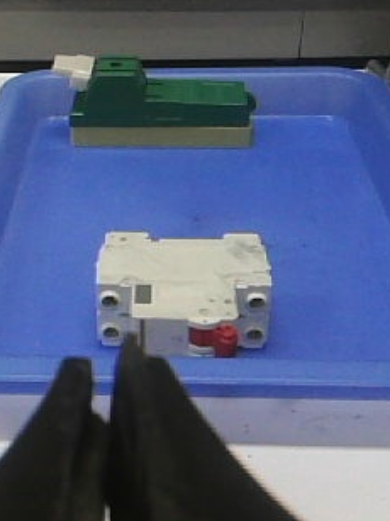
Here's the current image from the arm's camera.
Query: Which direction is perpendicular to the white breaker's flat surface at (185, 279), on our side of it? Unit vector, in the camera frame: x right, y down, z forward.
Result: (0.04, -0.81, -0.58)
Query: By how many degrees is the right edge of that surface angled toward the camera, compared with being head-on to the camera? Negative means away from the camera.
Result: -3
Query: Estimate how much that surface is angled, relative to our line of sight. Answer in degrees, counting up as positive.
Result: 53
